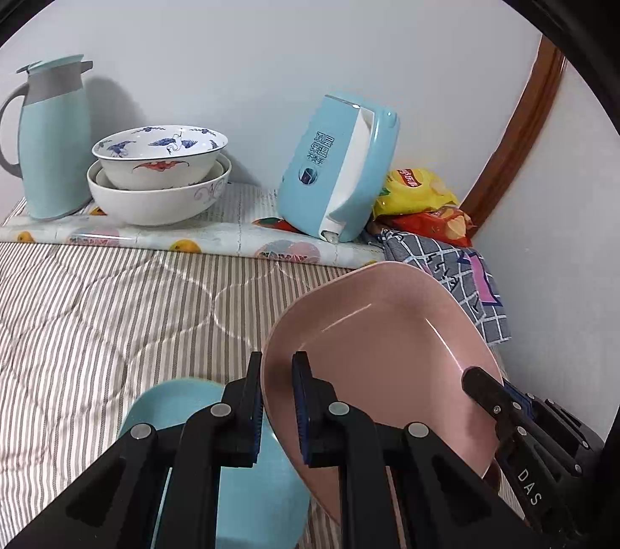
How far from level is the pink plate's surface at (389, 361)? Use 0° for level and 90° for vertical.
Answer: 12°
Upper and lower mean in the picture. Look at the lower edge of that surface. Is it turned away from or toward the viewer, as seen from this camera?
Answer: Toward
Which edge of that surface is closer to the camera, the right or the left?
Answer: Left
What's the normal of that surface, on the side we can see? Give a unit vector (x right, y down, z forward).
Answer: [0.26, -0.50, -0.82]
